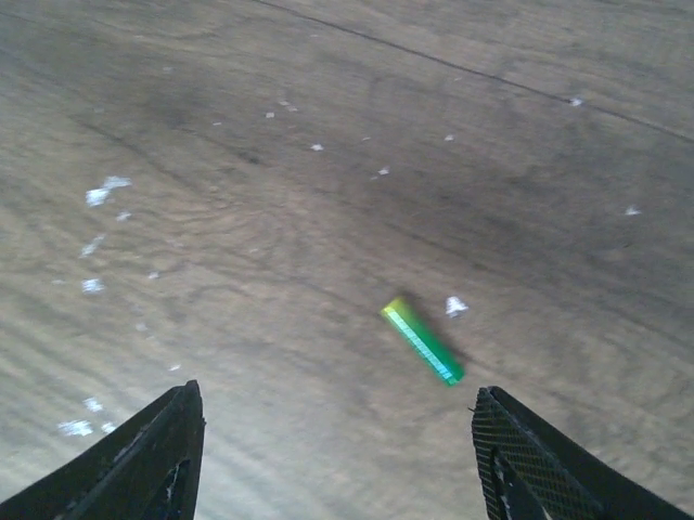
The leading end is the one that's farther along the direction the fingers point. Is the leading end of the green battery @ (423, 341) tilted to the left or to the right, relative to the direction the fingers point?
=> left
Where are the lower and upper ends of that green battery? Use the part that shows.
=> (459, 381) and (389, 303)
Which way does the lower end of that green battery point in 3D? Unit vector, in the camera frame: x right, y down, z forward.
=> [0.65, 0.73, -0.19]
